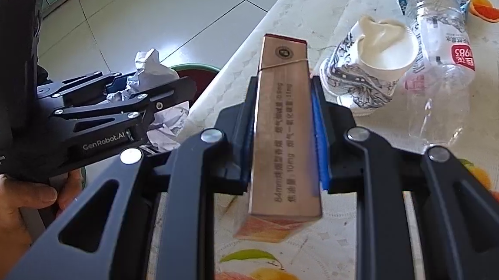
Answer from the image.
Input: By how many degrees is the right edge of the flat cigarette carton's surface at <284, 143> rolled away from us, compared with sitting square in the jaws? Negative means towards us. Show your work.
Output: Normal (right, down, forward): [0.03, -0.45, -0.89]
Line between the fingertips: [0.99, 0.03, -0.13]
Result: 7
